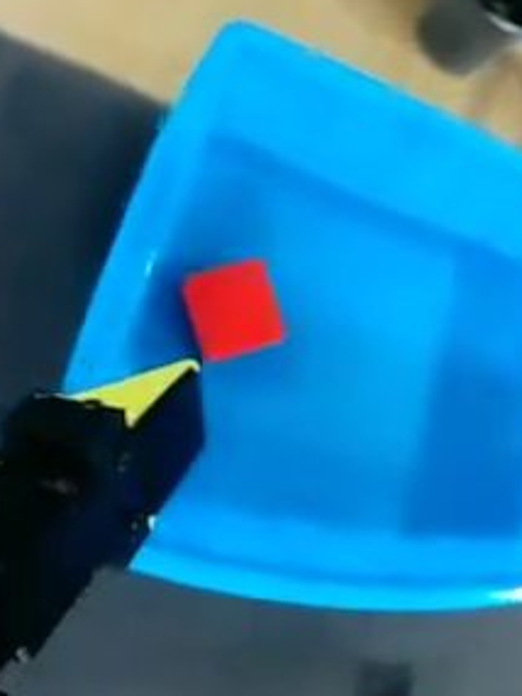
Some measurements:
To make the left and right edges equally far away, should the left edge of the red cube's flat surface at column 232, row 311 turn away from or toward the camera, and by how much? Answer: Turn it away from the camera by 5°.
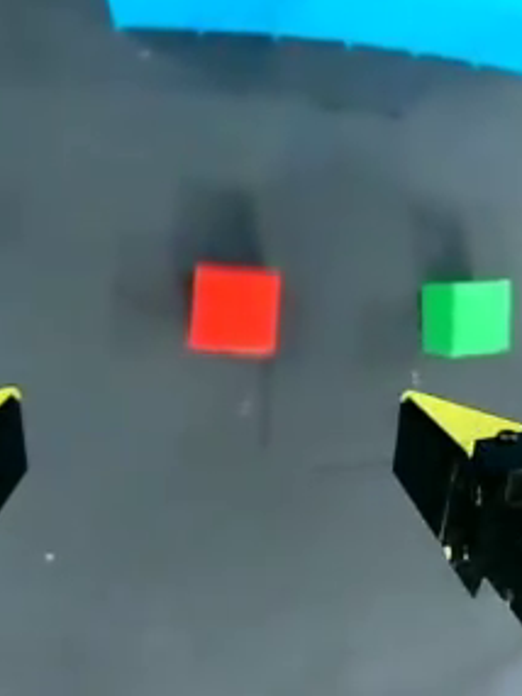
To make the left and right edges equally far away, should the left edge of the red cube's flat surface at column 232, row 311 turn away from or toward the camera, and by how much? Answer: Turn it away from the camera by 5°.
